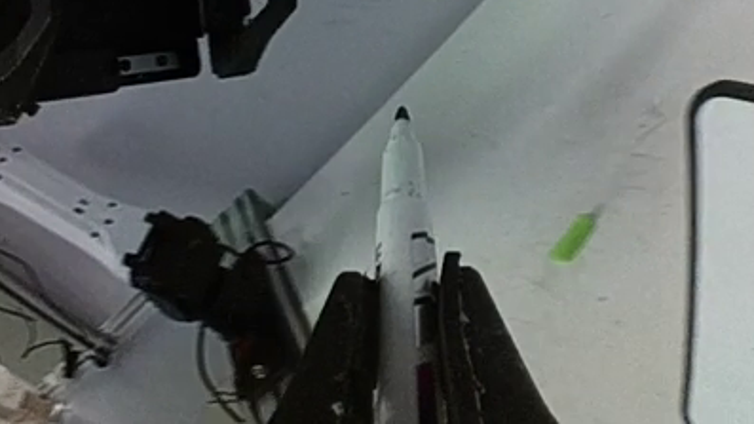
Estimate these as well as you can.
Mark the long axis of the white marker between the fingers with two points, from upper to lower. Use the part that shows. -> (405, 109) and (407, 423)
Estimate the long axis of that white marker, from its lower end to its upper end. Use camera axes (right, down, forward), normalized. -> x=0.03, y=-0.65, z=0.76
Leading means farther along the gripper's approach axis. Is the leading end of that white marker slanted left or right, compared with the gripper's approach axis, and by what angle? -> 0 degrees
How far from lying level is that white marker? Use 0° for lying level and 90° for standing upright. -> 6 degrees
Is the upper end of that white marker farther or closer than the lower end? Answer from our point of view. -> Farther
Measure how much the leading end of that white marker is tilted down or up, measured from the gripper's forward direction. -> 7 degrees down
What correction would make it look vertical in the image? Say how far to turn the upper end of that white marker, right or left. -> 0 degrees
